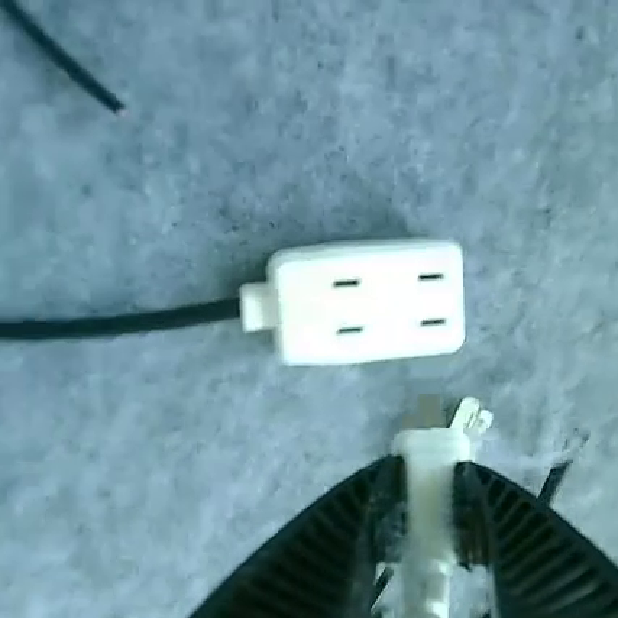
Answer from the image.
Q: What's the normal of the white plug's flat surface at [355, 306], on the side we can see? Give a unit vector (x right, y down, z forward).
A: (0.12, 0.23, -0.97)
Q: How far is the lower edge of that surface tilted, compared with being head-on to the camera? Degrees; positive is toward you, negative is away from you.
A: -13
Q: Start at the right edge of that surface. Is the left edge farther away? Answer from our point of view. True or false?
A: False
